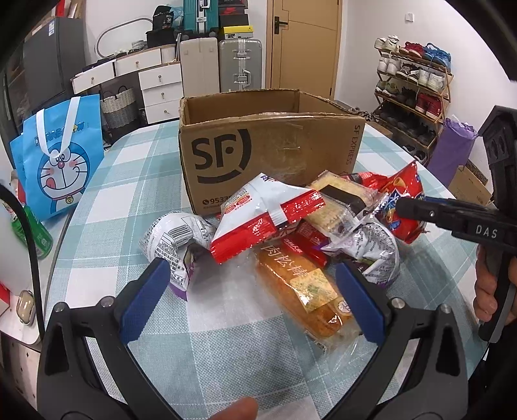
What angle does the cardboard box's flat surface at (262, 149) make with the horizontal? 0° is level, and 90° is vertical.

89°

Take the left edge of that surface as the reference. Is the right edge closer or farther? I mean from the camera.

Farther

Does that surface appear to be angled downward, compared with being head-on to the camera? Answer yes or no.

Yes

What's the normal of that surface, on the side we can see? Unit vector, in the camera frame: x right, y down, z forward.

(0.27, 0.69, -0.68)

